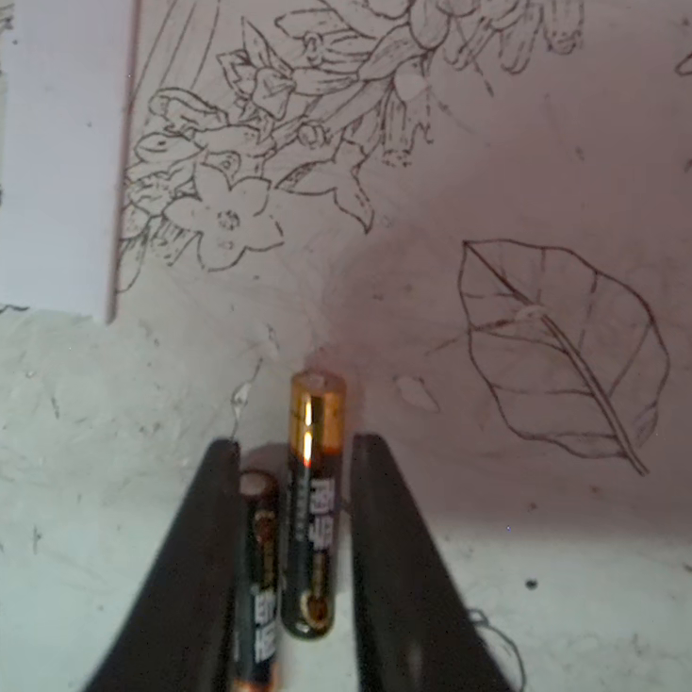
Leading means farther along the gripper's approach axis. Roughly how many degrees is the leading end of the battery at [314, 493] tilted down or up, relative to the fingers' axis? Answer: 66 degrees up.
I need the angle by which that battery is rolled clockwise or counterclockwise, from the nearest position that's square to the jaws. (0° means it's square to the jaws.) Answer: 3 degrees clockwise.
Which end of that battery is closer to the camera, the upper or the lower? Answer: Upper.
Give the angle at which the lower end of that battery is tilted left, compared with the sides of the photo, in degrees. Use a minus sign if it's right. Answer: 3
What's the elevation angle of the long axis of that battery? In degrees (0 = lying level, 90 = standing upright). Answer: 2 degrees.
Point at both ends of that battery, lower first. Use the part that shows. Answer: [306, 638] and [320, 370]
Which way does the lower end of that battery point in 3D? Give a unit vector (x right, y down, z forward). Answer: x=-0.07, y=0.93, z=0.36
